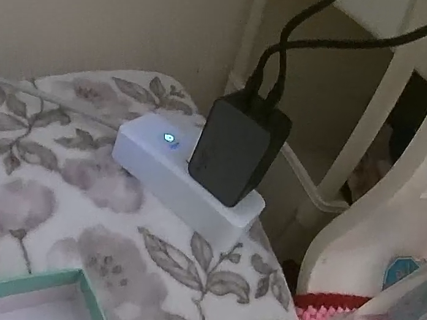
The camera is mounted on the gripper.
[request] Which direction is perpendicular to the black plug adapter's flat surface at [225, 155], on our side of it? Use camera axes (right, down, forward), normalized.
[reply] [-0.51, 0.35, -0.79]
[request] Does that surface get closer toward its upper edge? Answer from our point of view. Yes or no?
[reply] Yes
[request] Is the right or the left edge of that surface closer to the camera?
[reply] Right
